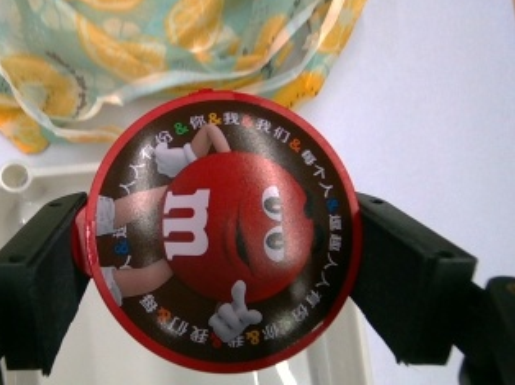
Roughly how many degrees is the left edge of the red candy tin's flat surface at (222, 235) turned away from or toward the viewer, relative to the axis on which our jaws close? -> 3° toward
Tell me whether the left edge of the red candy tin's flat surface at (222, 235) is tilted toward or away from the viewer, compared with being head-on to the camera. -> toward
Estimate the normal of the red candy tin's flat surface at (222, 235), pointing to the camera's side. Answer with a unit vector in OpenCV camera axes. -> [0.26, -0.02, -0.97]
